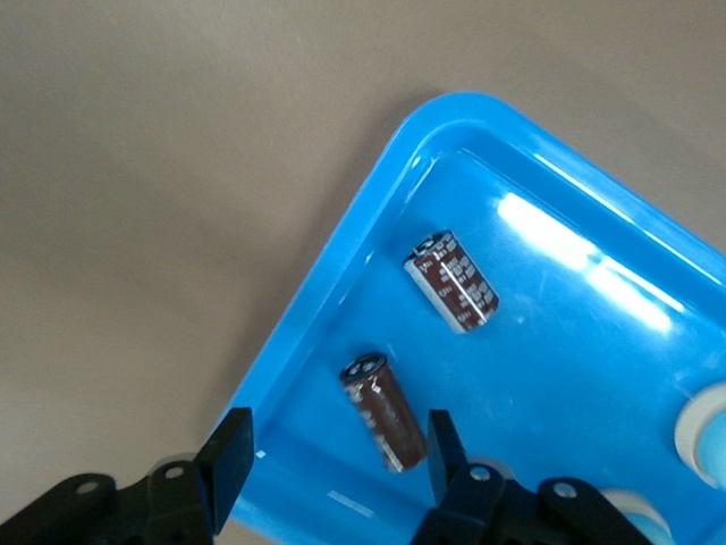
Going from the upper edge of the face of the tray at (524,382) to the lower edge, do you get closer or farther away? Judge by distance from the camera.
Farther away

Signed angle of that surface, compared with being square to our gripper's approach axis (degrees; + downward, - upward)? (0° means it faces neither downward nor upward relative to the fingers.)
9

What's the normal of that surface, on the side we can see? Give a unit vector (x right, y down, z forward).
[-0.02, 0.24, -0.97]

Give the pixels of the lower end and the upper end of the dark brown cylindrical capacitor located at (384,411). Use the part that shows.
(413,466) and (356,360)

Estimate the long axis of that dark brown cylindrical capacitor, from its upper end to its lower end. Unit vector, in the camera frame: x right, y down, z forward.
[0.45, 0.88, 0.19]

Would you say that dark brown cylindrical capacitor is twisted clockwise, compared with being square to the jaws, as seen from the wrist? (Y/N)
N

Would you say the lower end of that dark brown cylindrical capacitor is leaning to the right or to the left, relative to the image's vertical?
To the right

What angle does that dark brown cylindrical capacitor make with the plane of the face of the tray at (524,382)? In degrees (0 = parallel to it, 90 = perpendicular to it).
1 degree

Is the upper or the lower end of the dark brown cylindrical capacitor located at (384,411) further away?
The lower end

